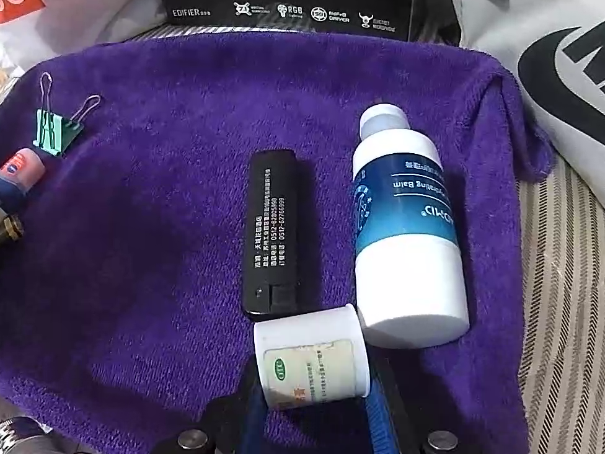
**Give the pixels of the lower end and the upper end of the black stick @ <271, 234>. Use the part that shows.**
<269, 320> and <275, 149>

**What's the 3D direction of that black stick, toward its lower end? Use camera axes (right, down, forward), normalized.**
x=0.01, y=0.83, z=-0.55

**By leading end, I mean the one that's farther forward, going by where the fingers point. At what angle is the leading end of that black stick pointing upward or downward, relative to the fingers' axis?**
48° up

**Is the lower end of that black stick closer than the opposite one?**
yep

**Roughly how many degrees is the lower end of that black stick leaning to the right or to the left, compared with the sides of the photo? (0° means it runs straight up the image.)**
2° left

